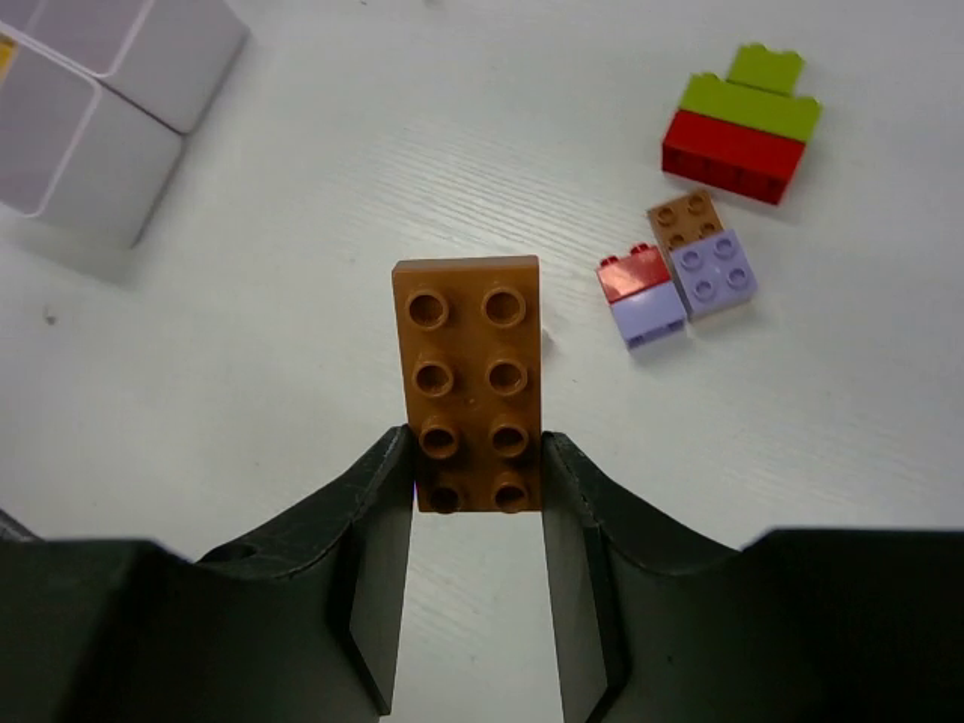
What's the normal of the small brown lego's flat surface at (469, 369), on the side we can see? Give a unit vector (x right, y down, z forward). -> (-0.12, 0.33, -0.94)
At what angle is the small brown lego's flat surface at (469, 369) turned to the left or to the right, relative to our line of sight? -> 9° to the left
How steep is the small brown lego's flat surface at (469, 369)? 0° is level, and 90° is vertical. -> 29°
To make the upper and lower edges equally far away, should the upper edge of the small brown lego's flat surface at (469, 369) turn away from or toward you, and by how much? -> turn it 20° away from me
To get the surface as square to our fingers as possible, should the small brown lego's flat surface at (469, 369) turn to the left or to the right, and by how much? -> turn it 8° to the right
